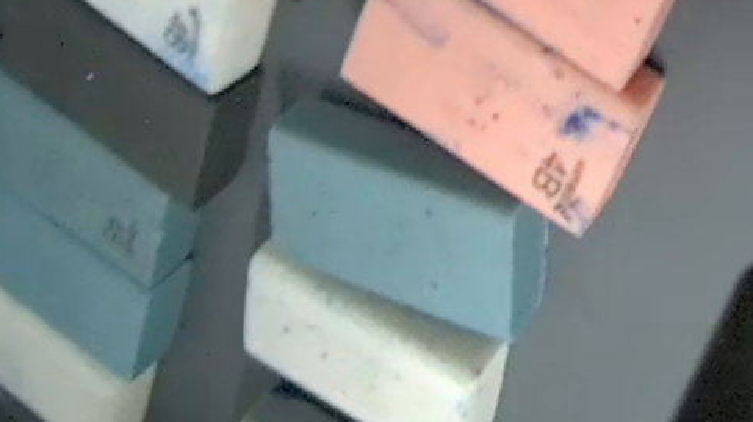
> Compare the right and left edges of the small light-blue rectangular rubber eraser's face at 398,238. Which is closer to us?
the right edge
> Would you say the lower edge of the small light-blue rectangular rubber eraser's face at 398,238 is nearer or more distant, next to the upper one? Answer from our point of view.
more distant
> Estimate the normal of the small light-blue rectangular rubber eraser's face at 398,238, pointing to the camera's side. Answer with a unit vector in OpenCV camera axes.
x=-0.58, y=0.58, z=-0.57
